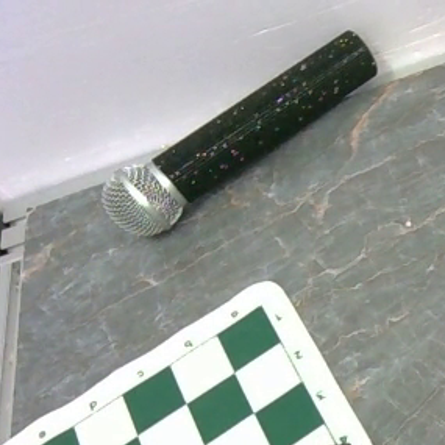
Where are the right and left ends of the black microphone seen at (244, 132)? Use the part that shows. (368, 49) and (114, 220)
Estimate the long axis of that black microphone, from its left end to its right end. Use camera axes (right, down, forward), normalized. (0.78, -0.62, 0.04)
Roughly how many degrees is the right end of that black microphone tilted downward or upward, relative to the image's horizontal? 34° up.
